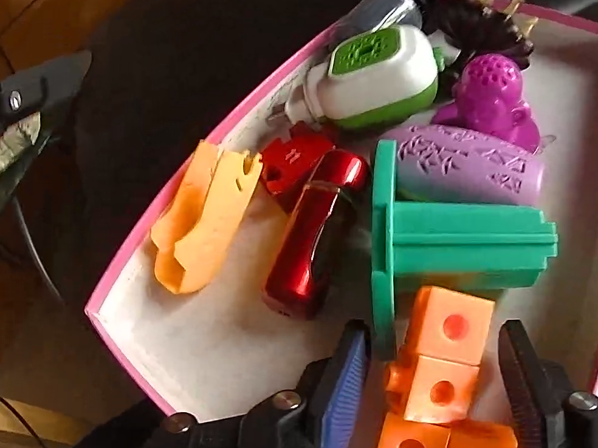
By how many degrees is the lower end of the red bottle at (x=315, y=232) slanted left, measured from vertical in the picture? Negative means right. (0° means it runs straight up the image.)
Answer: 19
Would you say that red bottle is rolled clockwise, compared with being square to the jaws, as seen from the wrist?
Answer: yes
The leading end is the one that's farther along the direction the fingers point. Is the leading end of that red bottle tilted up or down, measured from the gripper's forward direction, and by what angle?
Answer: 48 degrees up
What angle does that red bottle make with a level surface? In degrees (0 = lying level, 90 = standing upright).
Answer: 4 degrees
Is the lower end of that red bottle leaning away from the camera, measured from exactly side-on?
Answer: no
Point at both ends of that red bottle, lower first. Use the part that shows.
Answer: (x=289, y=315) and (x=346, y=149)
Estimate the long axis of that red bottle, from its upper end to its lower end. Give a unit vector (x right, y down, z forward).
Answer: x=-0.33, y=0.87, z=-0.37
